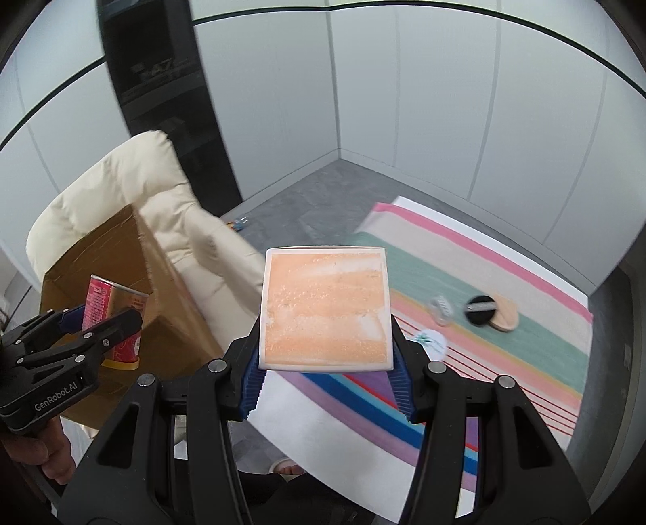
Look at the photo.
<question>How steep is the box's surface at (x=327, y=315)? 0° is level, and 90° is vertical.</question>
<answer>17°</answer>
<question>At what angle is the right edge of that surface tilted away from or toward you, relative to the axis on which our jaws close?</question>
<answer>2° toward me</answer>
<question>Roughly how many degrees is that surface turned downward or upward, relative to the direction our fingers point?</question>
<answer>38° upward</answer>
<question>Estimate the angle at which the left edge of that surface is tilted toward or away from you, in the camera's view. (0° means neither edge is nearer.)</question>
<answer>1° away from me</answer>
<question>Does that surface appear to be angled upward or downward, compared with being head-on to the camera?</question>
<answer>upward</answer>
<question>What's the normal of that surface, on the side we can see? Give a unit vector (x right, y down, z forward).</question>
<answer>x=-0.03, y=-0.36, z=-0.93</answer>
